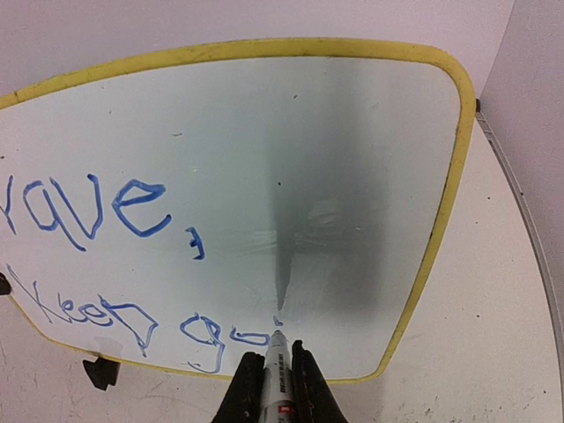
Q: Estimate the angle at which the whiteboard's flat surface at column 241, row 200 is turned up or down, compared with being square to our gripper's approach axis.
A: Down by 8 deg
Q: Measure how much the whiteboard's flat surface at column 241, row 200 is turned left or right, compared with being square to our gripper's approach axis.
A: Left by 4 deg
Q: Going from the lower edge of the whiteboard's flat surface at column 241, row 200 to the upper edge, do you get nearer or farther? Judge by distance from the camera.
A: Nearer
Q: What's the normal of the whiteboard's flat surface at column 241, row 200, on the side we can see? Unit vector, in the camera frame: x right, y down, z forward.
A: [-0.04, 0.56, -0.83]
